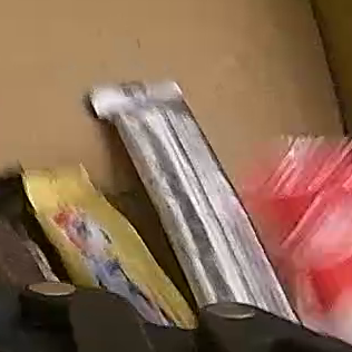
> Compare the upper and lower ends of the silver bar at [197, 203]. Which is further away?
The upper end.
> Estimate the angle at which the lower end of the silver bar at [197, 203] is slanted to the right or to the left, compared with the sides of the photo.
28° to the right.
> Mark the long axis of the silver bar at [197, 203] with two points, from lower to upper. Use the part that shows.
[265, 337] and [125, 71]
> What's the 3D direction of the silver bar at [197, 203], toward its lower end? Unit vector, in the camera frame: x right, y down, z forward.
x=0.43, y=0.79, z=-0.43
